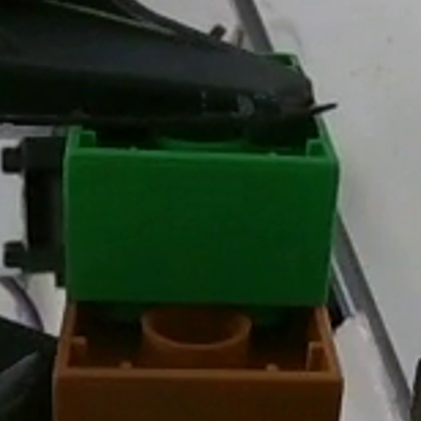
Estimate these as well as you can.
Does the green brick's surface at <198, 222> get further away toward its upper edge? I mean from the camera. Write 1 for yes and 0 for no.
0
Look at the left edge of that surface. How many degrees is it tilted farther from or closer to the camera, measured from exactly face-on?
3° farther.
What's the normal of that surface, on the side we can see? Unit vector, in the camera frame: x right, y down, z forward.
[-0.04, 0.34, -0.94]
